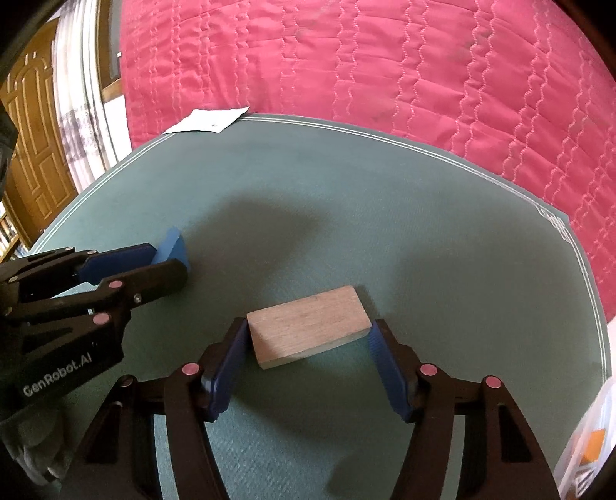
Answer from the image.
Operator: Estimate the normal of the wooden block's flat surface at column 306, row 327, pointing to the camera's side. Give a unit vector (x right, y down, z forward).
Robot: [0.01, -0.62, -0.78]
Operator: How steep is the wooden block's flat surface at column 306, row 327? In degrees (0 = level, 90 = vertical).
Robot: 3°
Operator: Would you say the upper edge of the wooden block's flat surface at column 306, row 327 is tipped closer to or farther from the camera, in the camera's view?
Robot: farther
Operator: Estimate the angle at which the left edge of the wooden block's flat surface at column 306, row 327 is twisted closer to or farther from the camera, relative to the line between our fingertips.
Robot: 0°
